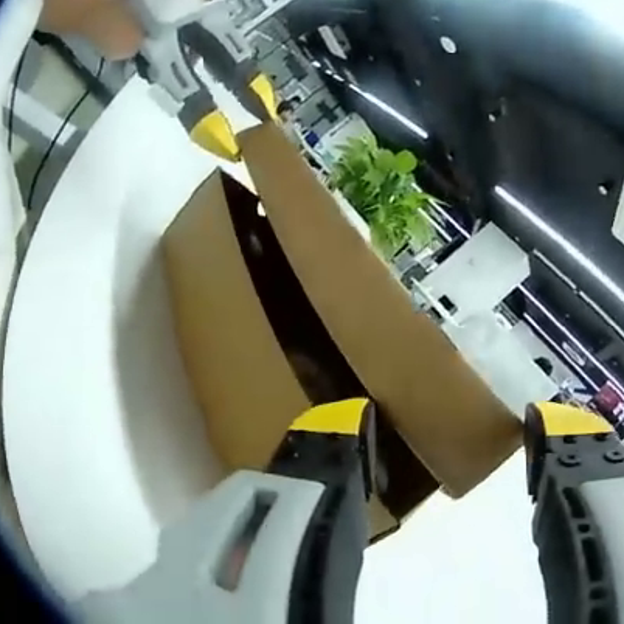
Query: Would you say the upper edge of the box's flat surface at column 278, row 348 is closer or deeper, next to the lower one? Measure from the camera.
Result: Deeper
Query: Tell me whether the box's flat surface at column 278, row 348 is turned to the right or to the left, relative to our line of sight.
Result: To the left
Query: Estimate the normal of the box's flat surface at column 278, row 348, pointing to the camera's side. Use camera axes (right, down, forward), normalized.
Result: [-0.63, -0.20, -0.75]
